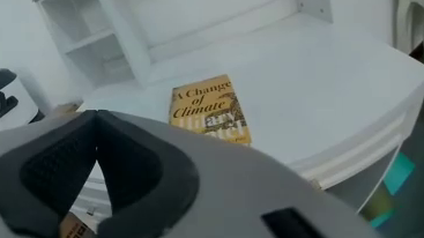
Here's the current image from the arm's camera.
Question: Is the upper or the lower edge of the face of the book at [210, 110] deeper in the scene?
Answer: the upper edge

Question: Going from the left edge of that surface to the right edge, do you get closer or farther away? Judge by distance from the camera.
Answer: closer

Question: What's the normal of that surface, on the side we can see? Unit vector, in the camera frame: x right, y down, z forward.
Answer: (-0.19, -0.71, -0.67)

